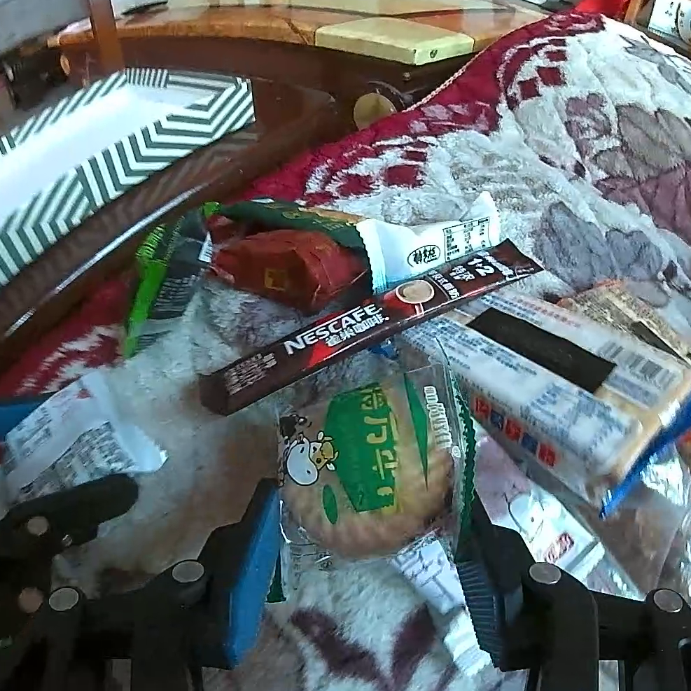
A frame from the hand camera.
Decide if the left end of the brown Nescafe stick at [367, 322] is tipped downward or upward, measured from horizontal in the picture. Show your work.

Ends: left [202, 402]; right [534, 250]
Result: Down.

